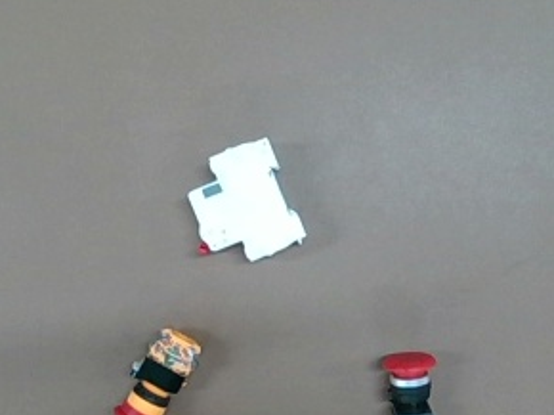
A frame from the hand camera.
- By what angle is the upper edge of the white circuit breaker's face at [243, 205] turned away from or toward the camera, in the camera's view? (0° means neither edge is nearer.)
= away from the camera by 1 degree
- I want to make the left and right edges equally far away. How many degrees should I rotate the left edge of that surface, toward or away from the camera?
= turn it toward the camera by 7 degrees
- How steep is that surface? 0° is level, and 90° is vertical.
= 1 degree
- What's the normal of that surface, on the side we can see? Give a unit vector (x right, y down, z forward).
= [-0.07, -0.01, -1.00]
